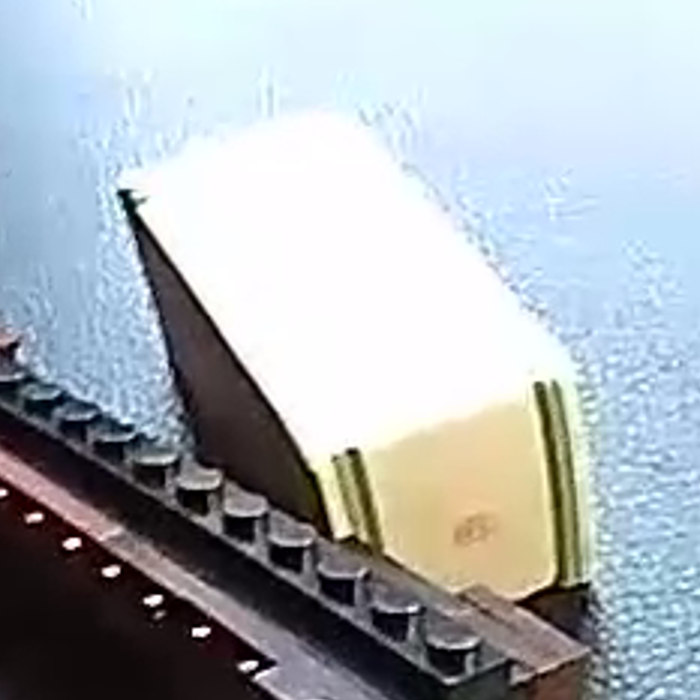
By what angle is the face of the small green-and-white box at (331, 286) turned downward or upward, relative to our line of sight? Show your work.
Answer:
Normal (right, down, forward): [-0.18, -0.79, -0.59]
Result: Upward by 55°.
